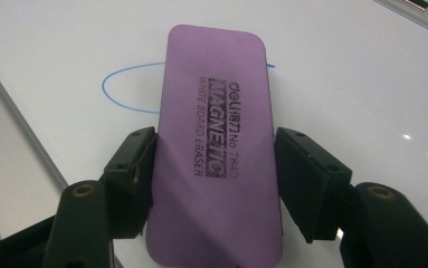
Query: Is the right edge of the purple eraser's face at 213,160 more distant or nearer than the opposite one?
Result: more distant
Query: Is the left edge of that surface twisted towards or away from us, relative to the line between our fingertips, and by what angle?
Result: 2 degrees towards
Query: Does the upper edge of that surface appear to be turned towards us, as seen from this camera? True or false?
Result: false
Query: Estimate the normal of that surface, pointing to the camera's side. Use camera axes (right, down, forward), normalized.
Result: x=0.14, y=-0.34, z=-0.93
